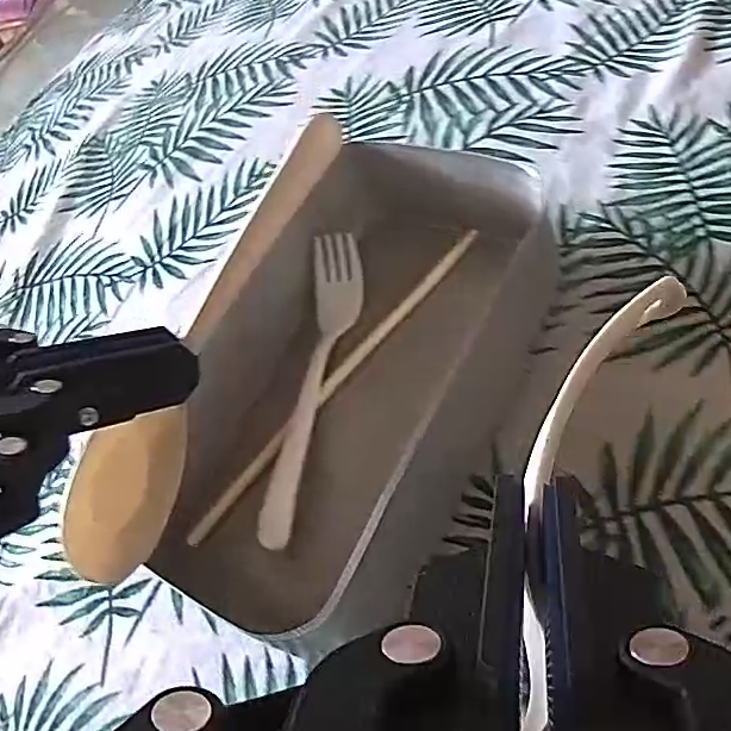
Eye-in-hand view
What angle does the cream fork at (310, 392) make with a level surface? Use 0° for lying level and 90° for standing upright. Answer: 1 degree
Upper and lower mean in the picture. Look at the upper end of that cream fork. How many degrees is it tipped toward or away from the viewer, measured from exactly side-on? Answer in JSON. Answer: {"direction": "away", "degrees": 28}
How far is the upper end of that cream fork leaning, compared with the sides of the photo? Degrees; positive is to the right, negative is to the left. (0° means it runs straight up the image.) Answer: 16
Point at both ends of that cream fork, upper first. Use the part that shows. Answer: (358, 236) and (267, 549)
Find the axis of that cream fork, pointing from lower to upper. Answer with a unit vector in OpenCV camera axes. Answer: x=0.22, y=-0.84, z=0.49
